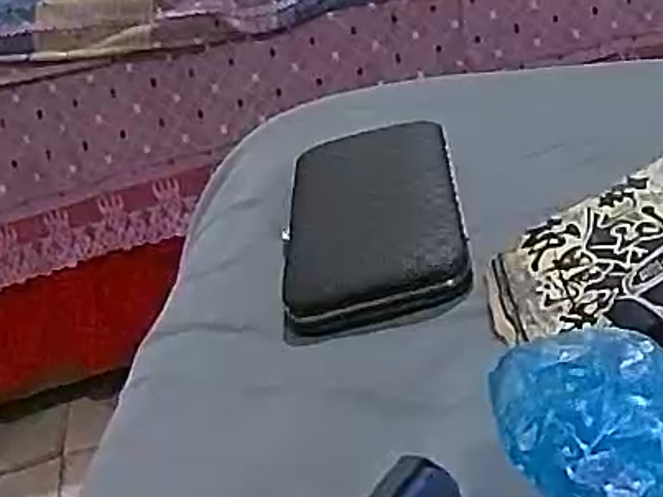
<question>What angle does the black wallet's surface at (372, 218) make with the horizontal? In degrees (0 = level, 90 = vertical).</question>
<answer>2 degrees</answer>
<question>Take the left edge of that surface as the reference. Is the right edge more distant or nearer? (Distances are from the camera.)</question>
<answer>nearer</answer>
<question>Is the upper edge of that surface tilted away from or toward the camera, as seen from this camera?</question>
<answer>away</answer>
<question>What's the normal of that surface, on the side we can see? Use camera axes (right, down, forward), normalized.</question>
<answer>[-0.27, -0.84, -0.48]</answer>
